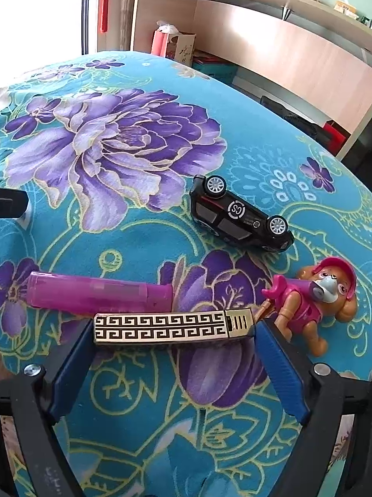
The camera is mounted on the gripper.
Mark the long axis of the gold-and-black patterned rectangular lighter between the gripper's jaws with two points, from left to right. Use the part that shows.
(93, 328) and (253, 323)

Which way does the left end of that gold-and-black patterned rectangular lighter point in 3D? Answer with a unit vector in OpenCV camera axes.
[-0.98, -0.01, -0.17]

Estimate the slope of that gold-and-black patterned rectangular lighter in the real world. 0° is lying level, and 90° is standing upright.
2°

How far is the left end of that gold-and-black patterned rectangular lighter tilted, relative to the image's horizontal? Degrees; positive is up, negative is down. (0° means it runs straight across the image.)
-2

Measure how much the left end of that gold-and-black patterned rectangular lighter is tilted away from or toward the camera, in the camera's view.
8° toward

